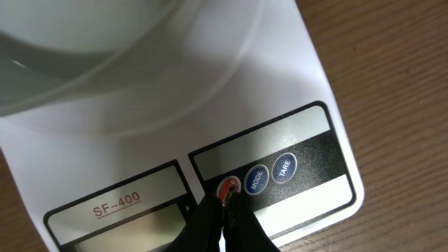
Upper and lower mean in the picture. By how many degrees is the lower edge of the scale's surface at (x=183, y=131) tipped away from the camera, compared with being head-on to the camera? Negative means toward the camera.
6
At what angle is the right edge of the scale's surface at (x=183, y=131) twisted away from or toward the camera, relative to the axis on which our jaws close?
3° away
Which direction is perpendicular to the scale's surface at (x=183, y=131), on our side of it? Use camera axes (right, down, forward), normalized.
(0.05, 0.08, -1.00)
